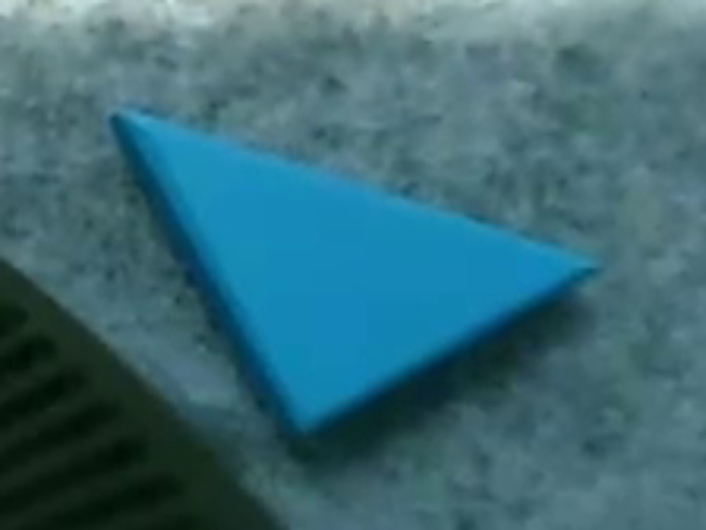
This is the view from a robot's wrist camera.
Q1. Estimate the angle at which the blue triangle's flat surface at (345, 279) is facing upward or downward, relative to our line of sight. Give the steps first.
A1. Normal (right, down, forward): [0.30, -0.07, -0.95]
Result: 4 deg upward

